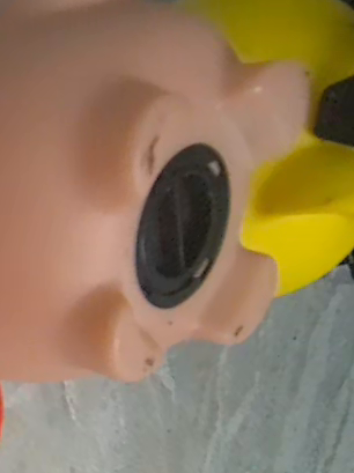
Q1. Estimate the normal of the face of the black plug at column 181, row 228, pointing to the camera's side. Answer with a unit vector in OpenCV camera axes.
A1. x=0.88, y=0.06, z=-0.46

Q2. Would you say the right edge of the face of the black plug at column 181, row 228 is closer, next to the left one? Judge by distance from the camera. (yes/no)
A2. no

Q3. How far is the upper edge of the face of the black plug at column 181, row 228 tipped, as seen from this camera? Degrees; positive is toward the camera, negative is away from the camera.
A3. 7

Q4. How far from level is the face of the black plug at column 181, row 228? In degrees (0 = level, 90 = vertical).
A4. 13°

